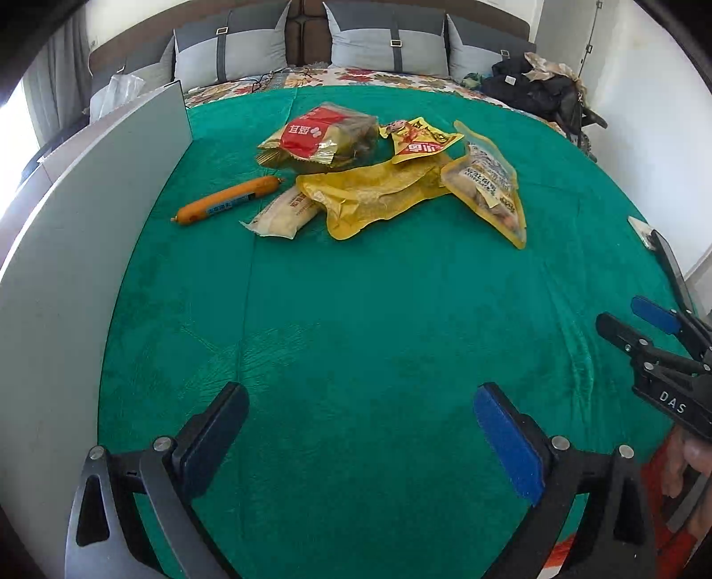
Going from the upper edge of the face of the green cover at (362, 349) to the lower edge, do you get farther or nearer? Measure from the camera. Nearer.
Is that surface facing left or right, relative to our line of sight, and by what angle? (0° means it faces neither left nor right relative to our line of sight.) 4 deg right.
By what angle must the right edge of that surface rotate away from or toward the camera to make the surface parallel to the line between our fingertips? Turn it 3 deg toward the camera.
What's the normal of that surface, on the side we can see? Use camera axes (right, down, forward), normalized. (0.05, -0.57, -0.82)
